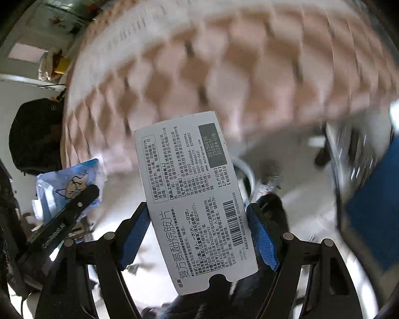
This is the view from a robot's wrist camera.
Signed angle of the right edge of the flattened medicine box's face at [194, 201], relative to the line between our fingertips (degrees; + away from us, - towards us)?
2
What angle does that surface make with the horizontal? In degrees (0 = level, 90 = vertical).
26 deg
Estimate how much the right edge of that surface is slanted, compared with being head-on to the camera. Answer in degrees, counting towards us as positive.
-1
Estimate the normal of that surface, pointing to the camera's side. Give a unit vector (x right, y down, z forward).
x=0.05, y=-0.24, z=-0.97
